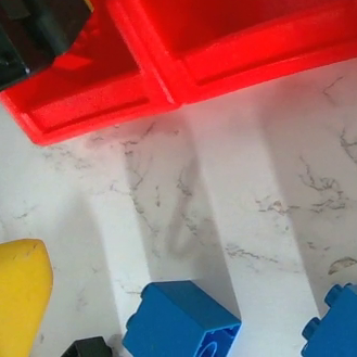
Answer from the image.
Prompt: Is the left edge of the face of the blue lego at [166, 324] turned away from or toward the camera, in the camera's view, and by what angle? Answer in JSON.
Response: {"direction": "away", "degrees": 39}

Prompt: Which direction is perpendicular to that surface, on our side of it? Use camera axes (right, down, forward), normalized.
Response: (-0.61, -0.19, -0.77)

